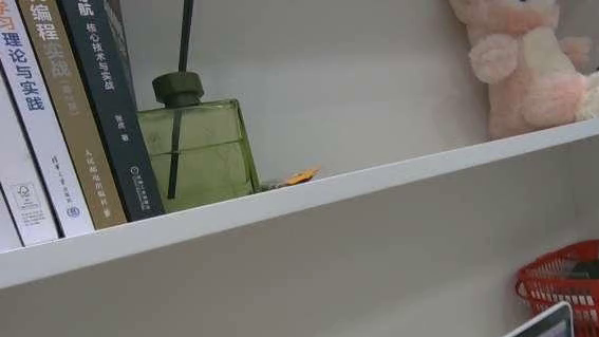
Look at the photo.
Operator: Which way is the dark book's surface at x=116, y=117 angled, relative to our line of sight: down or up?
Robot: Up.
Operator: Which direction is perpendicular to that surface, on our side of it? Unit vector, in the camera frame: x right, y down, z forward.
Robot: x=0.44, y=-0.15, z=-0.89
